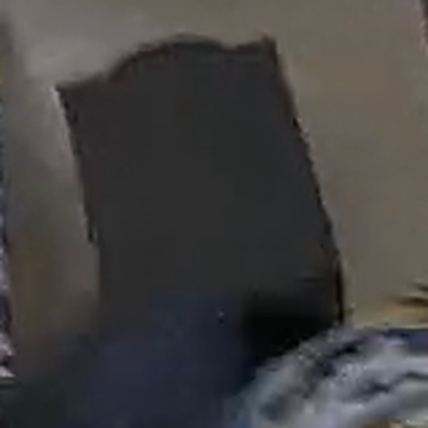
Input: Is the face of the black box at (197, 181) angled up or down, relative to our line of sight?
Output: up
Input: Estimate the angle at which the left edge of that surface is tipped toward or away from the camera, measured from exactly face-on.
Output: away by 7°
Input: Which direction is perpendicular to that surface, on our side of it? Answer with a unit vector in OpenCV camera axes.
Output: x=-0.10, y=-0.55, z=-0.83
